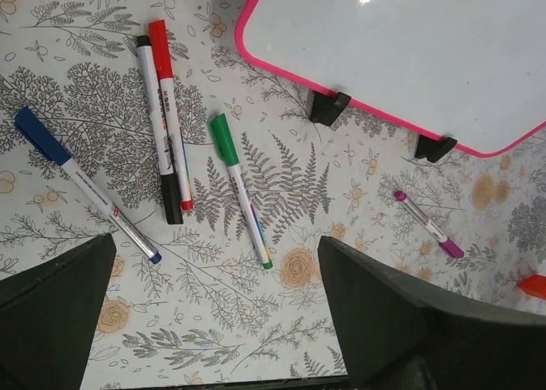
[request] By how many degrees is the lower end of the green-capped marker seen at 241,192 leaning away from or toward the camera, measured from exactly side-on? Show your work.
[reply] Ends: lower 268,269; upper 214,116
Axis, upper to lower (right, down, forward): [0.30, 0.91, 0.29]
Result: 16 deg away
